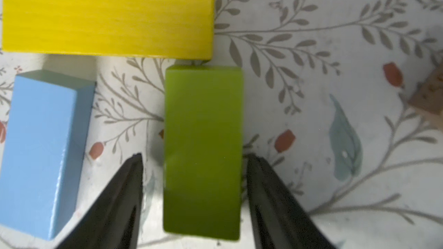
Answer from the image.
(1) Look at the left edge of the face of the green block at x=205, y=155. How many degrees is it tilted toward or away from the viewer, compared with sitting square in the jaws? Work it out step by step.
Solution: Normal (right, down, forward): x=-0.01, y=0.34, z=-0.94
Line between the fingertips: x=1.00, y=-0.01, z=0.09
Result: away by 6°
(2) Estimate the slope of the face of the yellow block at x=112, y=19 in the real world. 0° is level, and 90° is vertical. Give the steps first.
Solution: Normal (right, down, forward): x=-0.03, y=0.34, z=-0.94
Up: x=-0.02, y=0.33, z=-0.94
Result: 1°
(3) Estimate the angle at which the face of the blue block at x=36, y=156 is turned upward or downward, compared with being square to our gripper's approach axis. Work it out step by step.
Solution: Normal (right, down, forward): x=-0.02, y=0.33, z=-0.94
Fingers: x=-0.07, y=-0.71, z=0.70
Result: up by 26°
